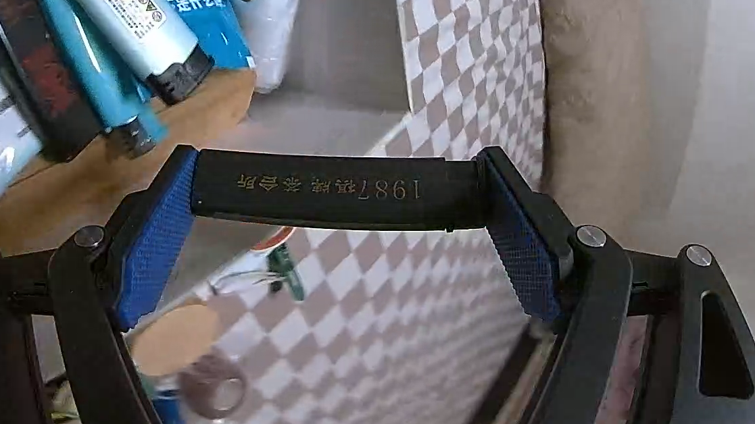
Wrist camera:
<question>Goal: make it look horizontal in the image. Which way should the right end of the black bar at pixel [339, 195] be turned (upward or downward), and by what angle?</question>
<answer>turn it up by 3°</answer>
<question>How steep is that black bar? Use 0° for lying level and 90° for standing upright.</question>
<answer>50°</answer>
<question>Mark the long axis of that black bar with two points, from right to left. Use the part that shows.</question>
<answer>[487, 196] and [193, 180]</answer>
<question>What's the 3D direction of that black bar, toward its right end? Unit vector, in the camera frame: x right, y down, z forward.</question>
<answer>x=1.00, y=0.04, z=0.08</answer>
